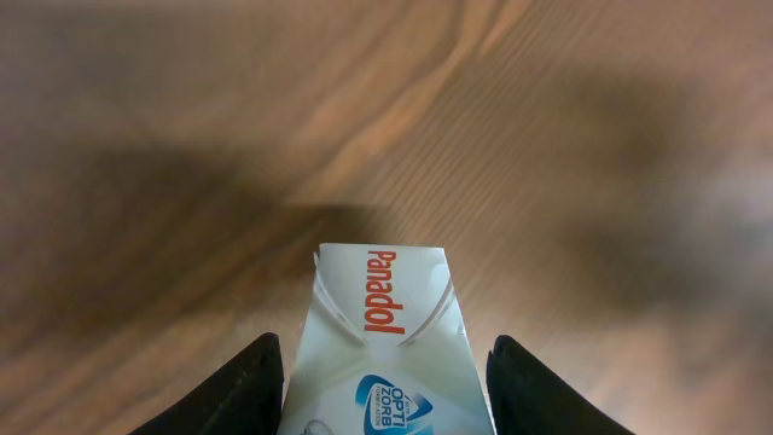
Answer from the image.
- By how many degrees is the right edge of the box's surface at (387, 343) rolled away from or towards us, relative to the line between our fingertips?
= towards by 4°
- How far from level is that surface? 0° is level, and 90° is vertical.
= 48°
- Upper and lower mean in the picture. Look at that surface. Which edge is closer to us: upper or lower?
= lower
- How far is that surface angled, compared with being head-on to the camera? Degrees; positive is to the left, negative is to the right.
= 5
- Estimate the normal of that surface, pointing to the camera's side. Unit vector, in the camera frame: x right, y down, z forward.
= [-0.06, -0.83, -0.55]
